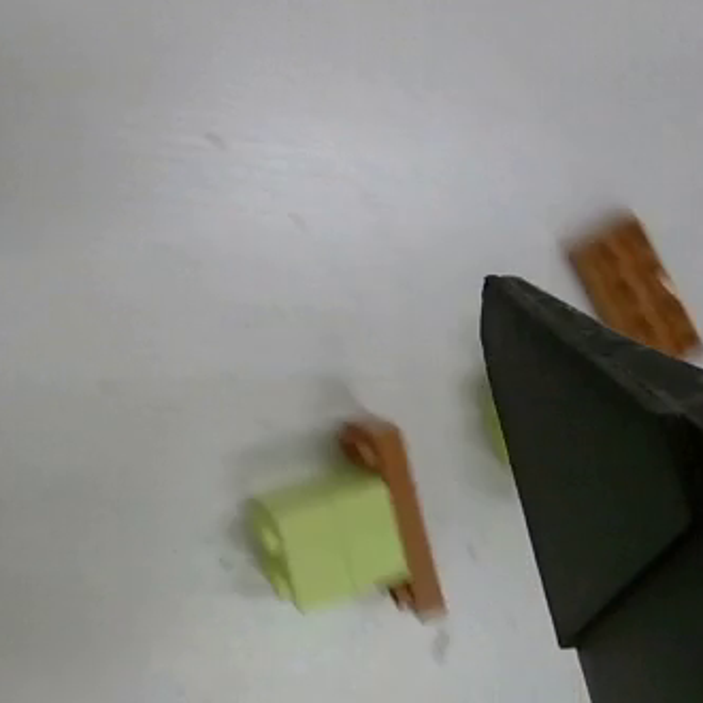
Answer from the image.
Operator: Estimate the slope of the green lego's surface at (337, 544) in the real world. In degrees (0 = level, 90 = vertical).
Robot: 0°.
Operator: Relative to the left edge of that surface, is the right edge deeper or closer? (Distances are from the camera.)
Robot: Deeper.
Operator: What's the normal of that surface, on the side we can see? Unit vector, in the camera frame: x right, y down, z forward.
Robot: x=0.36, y=0.06, z=-0.93
